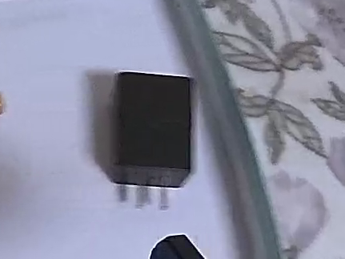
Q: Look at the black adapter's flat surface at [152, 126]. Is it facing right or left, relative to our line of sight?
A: right
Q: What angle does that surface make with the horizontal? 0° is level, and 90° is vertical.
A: 6°
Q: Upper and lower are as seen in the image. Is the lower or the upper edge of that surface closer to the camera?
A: lower
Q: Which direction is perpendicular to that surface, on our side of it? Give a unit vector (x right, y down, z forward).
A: (0.24, -0.37, -0.90)
